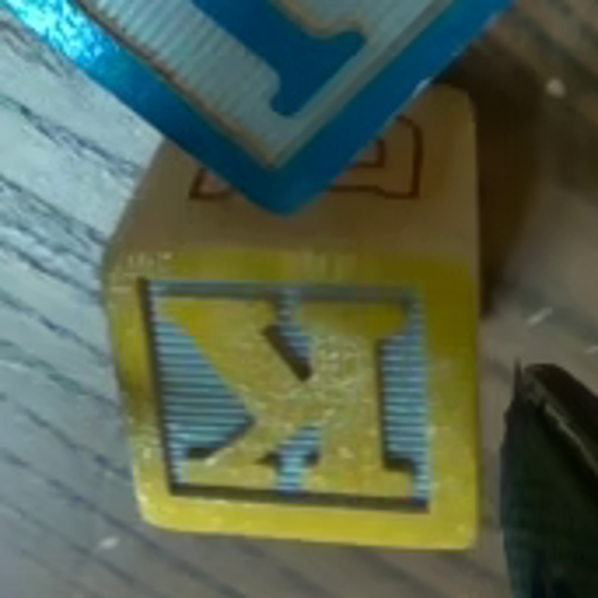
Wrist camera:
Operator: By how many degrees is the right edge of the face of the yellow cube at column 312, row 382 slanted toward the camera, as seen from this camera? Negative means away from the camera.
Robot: 9
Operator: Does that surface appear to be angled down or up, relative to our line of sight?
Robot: Down
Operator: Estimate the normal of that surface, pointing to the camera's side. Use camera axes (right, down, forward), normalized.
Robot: x=-0.13, y=0.58, z=-0.81
